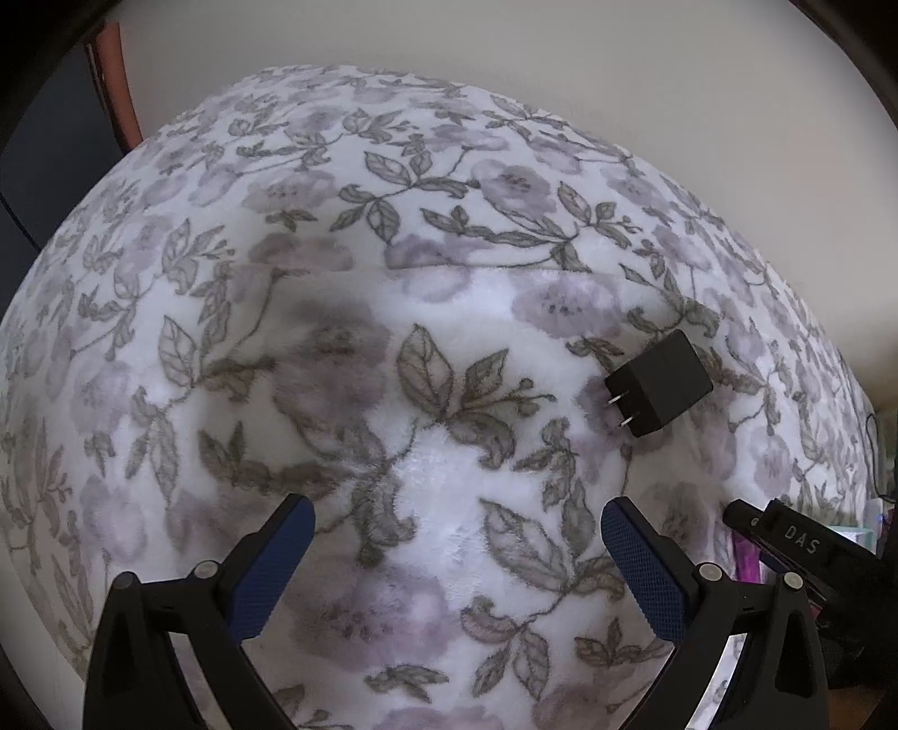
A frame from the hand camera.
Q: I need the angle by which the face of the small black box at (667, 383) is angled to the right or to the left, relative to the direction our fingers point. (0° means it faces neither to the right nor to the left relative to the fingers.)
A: right by 2°
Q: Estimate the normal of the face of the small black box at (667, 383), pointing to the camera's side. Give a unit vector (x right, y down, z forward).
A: (0.03, -0.38, -0.93)
